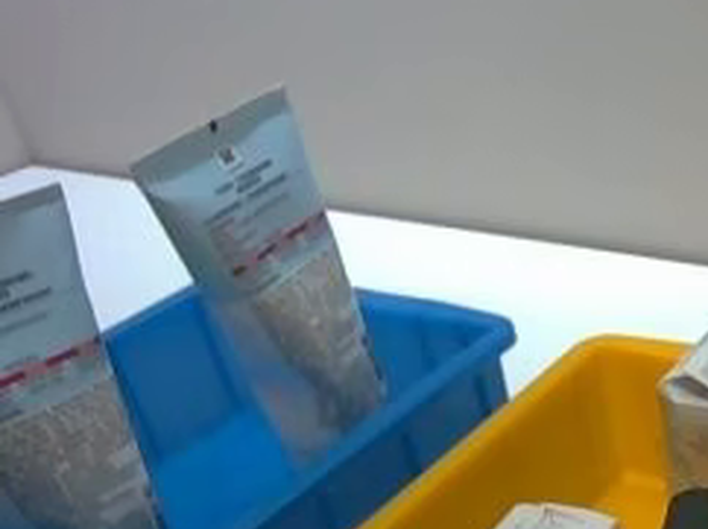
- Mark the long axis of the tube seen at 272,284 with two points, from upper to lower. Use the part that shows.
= 190,109 and 349,447
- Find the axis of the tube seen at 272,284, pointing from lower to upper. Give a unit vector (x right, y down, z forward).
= [-0.24, -0.72, -0.66]
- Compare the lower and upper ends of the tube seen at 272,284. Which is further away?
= The lower end
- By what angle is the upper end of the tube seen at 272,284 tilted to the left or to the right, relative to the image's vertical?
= To the left by 25°
